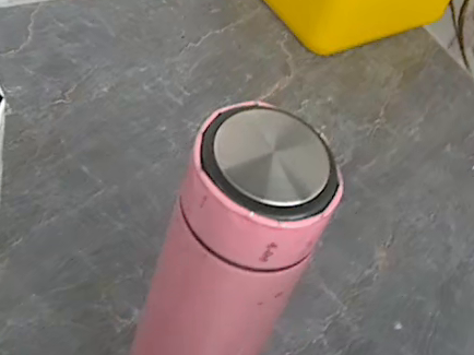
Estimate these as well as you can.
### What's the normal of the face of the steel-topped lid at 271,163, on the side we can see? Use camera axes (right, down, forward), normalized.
[0.21, -0.61, -0.77]

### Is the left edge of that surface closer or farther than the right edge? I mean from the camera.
closer

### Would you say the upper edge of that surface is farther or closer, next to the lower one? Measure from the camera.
farther

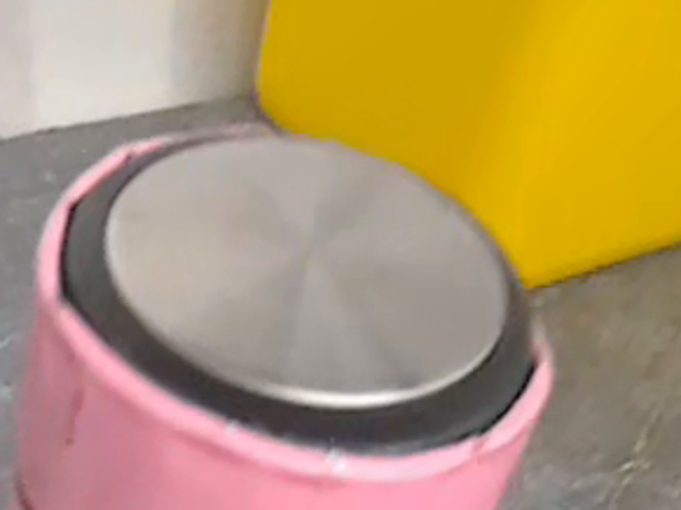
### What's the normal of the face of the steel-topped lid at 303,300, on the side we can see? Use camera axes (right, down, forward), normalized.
[0.19, -0.81, -0.56]

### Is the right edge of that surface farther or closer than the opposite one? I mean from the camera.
farther

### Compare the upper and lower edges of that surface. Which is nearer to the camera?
lower

